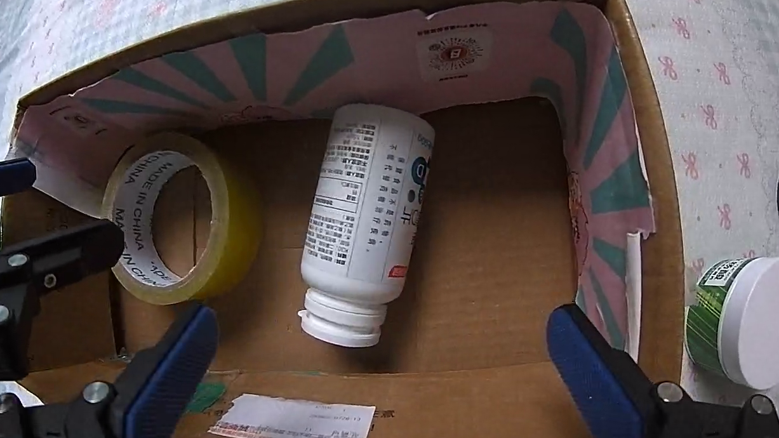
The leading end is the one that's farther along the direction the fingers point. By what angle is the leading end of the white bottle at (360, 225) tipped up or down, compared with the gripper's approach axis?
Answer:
72° up
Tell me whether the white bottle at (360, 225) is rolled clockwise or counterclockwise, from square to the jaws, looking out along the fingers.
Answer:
clockwise
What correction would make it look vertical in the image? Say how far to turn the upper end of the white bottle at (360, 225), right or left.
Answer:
turn it 10° left
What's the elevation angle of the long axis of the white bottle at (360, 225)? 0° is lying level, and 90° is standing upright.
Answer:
2°
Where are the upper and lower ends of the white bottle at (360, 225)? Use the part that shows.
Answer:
(382, 106) and (339, 345)
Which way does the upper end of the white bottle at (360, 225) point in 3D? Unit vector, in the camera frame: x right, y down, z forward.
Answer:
x=0.18, y=-0.98, z=0.01
